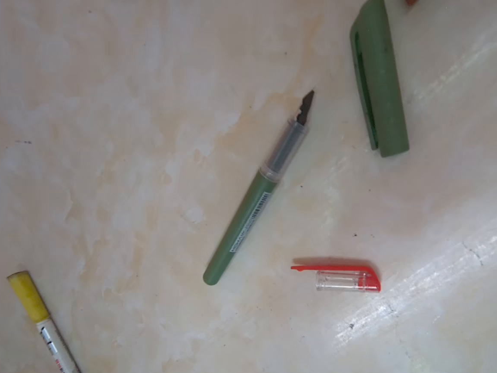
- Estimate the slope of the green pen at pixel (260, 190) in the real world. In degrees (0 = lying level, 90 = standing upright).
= 0 deg.
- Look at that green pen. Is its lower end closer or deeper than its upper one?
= Deeper.
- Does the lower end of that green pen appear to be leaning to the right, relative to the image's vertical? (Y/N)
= N
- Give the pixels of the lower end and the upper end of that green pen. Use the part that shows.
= (206, 284) and (316, 93)
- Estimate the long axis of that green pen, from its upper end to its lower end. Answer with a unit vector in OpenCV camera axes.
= (-0.47, 0.79, 0.39)
